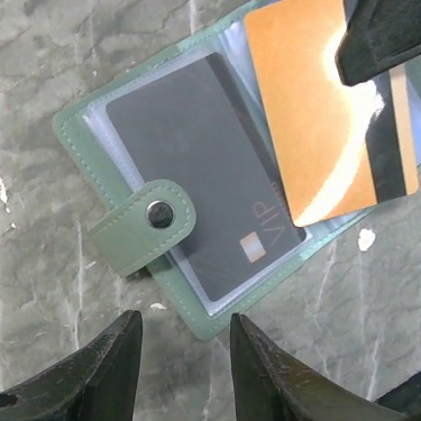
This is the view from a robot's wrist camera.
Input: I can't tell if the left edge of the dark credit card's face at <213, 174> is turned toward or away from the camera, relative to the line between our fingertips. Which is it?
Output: toward
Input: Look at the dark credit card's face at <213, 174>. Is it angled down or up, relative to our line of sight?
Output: up
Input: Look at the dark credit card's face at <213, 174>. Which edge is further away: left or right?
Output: right
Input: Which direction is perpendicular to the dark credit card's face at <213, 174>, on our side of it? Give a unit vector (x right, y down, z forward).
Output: (0.31, -0.08, -0.95)
